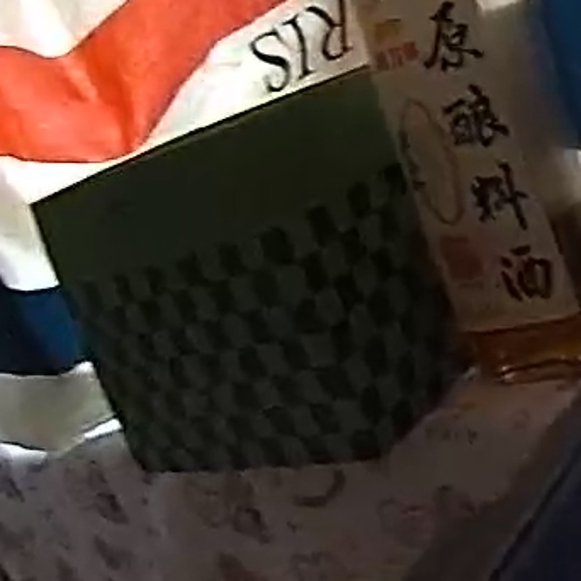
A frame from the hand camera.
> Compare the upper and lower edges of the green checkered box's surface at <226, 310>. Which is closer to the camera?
Upper
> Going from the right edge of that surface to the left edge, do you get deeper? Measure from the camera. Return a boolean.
True
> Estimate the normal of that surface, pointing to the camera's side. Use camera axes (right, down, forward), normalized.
(-0.61, 0.40, -0.68)
